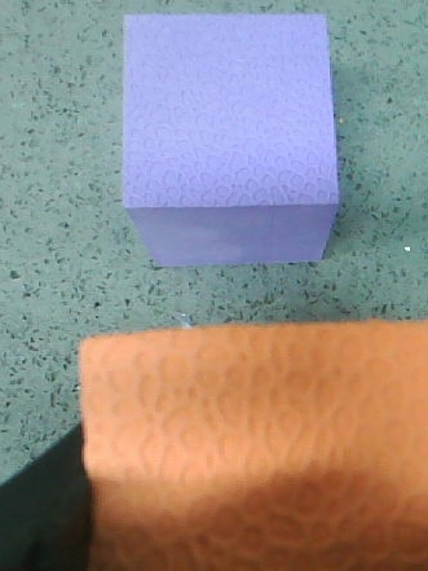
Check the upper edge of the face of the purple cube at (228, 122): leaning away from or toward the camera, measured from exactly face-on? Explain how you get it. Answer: Normal (right, down, forward): x=-0.08, y=-0.24, z=-0.97
Result: away
